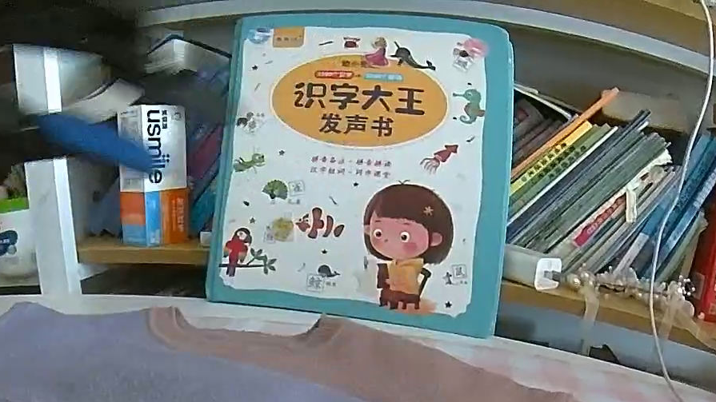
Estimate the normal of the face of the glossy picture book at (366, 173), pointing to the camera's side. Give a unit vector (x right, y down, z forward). x=-0.17, y=-0.24, z=-0.96
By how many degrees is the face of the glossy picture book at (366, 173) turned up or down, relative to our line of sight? 17 degrees up.
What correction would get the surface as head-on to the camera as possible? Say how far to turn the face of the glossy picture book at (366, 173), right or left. Turn it 9 degrees right.
